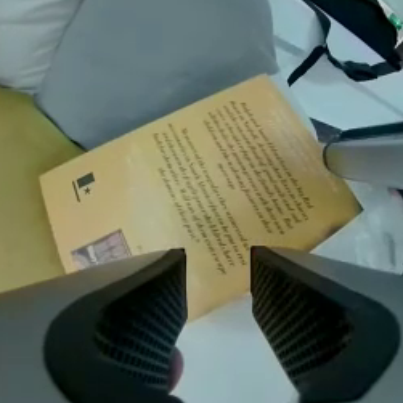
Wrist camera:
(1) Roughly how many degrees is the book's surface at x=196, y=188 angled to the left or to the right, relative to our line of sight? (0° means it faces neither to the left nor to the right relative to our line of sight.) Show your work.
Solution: Normal (right, down, forward): [-0.07, -0.16, -0.98]
Result: 5 degrees left
